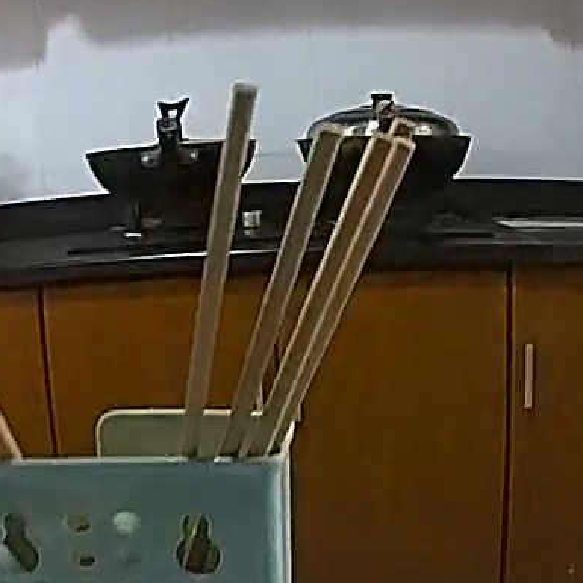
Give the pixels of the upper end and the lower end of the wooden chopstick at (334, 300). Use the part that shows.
(408, 140) and (261, 461)
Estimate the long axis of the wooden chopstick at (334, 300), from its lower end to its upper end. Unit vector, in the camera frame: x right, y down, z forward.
x=0.36, y=-0.84, z=-0.40
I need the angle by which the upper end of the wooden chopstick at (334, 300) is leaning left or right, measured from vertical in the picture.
Right by 25 degrees
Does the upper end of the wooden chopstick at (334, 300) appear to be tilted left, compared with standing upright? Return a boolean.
False
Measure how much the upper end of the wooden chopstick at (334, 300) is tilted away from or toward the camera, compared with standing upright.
Toward by 18 degrees
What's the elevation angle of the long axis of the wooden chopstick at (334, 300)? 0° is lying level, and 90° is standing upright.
61 degrees
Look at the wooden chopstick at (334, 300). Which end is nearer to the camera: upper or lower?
Upper
